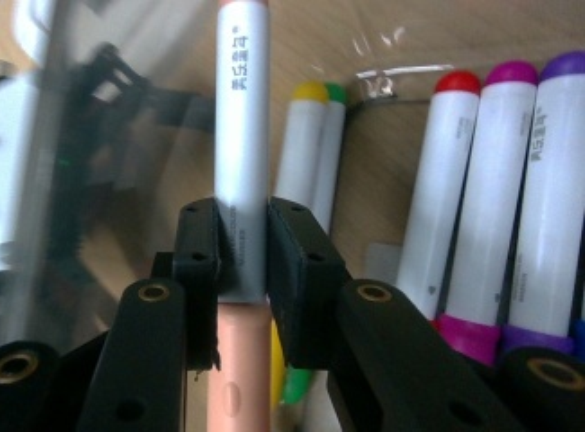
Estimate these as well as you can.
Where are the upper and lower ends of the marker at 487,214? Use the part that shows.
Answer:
514,61 and 462,356
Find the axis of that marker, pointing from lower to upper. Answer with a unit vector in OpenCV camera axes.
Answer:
(0.18, -0.98, 0.05)
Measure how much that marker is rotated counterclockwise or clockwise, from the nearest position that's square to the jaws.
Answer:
CW by 11°
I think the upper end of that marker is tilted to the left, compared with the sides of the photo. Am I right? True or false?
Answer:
false
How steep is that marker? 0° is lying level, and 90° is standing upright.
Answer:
1°
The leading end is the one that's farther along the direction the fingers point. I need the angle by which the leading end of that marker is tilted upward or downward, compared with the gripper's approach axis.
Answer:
up by 71°
